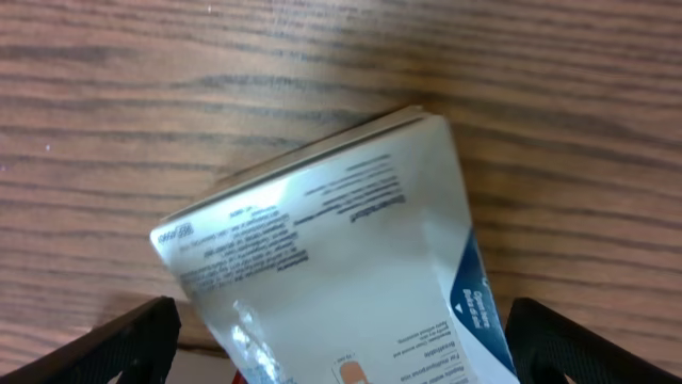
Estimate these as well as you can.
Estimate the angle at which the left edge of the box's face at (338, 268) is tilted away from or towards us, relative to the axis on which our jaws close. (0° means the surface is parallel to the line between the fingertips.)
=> Towards by 2°
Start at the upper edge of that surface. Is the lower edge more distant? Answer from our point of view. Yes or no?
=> Yes
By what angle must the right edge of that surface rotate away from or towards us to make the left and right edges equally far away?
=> Turn it towards us by 2°
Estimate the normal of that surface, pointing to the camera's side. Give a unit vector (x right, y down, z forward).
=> x=0.03, y=0.29, z=-0.96
